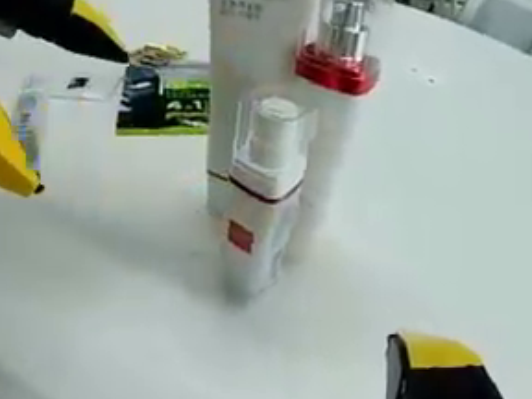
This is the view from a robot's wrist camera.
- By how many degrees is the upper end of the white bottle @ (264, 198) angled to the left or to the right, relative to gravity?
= left by 1°
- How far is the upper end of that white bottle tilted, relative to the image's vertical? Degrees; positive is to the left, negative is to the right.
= -11
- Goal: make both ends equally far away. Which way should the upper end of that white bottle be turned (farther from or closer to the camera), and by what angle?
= turn it farther from the camera by 38°
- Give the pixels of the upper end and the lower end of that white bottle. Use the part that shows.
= (281, 97) and (244, 298)
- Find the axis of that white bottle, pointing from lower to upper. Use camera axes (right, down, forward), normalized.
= (0.15, -0.80, -0.58)
